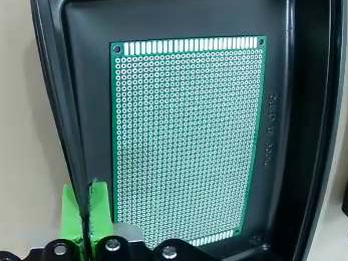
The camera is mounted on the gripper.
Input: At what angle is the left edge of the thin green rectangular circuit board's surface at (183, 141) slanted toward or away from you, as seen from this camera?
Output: 26° toward
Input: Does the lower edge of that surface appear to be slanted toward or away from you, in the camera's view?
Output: Away
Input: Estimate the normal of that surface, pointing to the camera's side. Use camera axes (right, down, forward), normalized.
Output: (0.39, 0.39, -0.84)
